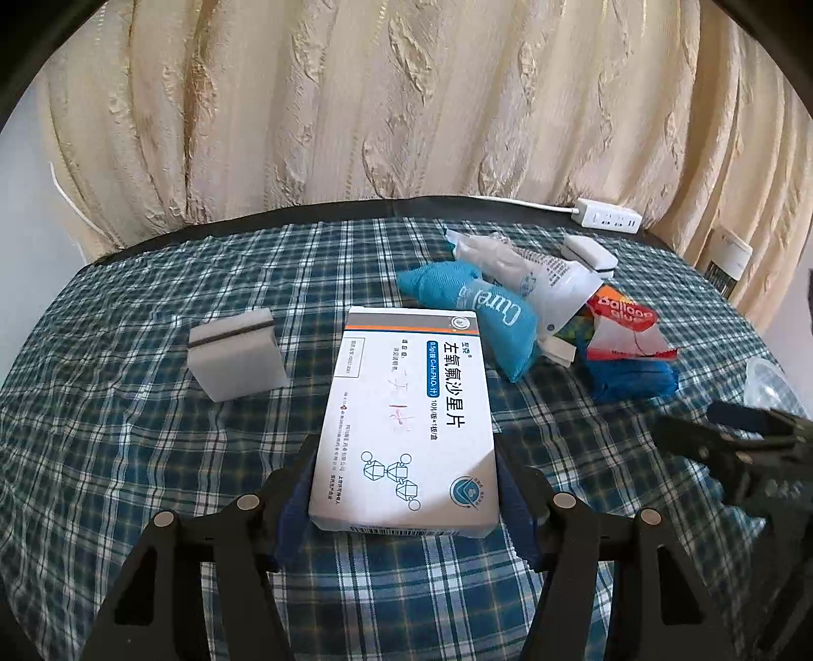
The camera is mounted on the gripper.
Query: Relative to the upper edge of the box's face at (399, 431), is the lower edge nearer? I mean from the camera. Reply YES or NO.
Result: YES
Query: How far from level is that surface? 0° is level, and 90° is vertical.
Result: 5°
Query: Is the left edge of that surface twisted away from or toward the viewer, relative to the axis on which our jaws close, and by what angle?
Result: 0°
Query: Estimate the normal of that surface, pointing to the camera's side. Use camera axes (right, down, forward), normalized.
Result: (0.01, -0.70, -0.71)
